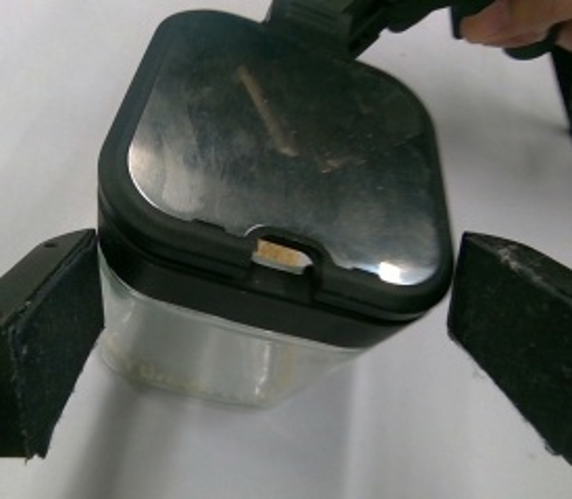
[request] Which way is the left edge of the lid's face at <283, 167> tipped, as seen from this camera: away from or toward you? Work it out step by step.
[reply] Normal (right, down, forward): (0.33, -0.48, -0.81)
Result: toward me
